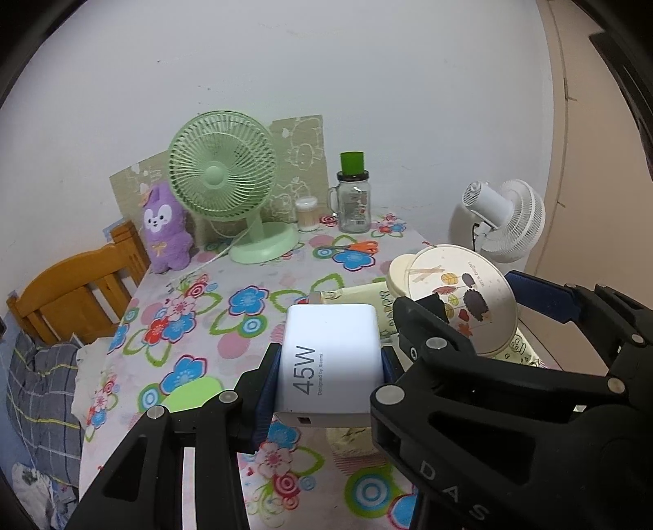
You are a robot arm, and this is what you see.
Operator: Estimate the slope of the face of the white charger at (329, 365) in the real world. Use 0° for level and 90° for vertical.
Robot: 10 degrees
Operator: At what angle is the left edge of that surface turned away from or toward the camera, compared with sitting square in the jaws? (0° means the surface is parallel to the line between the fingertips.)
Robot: 3 degrees away
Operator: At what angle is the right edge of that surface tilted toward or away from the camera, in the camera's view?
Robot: 2 degrees toward
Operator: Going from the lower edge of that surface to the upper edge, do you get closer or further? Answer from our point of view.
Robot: further
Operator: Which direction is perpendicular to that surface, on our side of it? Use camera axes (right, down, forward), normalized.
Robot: (-0.04, -0.73, -0.69)
